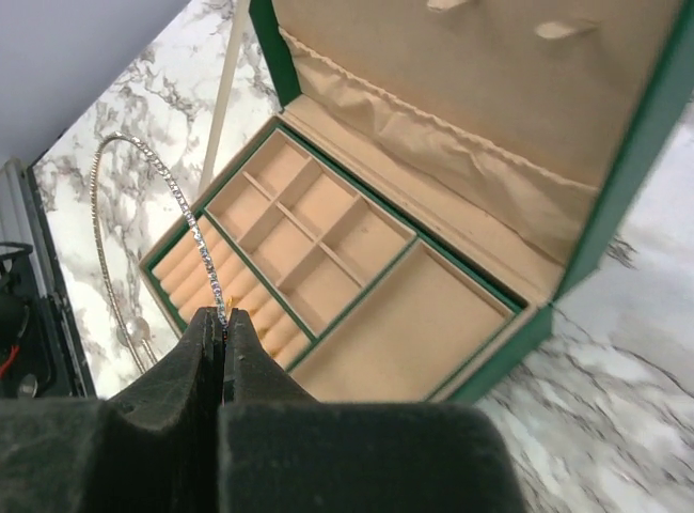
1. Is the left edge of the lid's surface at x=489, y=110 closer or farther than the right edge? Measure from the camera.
Farther
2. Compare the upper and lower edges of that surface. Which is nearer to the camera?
Upper
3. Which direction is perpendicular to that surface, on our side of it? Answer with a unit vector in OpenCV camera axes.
[-0.76, 0.58, -0.27]
